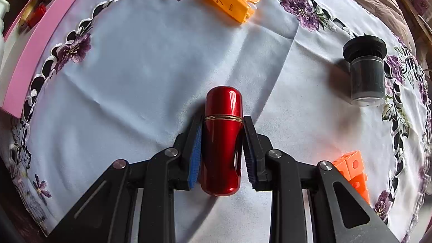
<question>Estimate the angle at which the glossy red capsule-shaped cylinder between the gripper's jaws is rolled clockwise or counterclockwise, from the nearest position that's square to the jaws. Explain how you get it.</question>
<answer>Ends: upper [225, 86]; lower [219, 196]
Axis, lower to upper (right, down, forward): [0.06, -0.99, 0.11]
Fingers: [0.03, -0.50, 0.86]
Result: 3 degrees clockwise.</answer>
